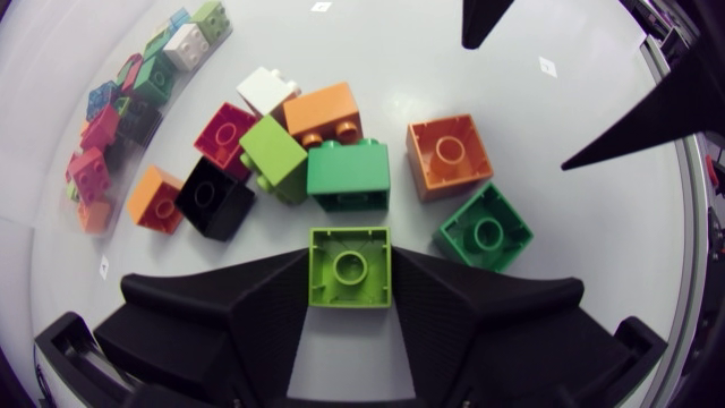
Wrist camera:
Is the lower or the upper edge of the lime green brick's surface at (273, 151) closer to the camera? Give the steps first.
Normal (right, down, forward): (-0.06, -0.25, -0.97)
Result: Lower.
